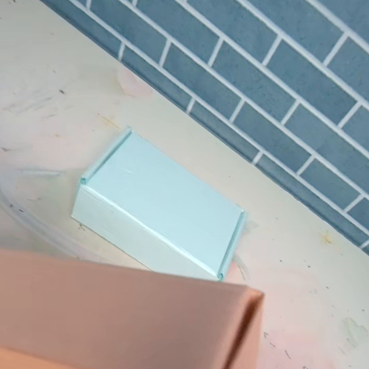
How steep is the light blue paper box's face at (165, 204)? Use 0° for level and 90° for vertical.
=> 0 degrees
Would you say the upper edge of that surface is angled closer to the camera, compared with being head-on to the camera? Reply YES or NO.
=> NO
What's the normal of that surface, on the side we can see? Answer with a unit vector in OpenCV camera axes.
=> (0.43, -0.67, -0.60)
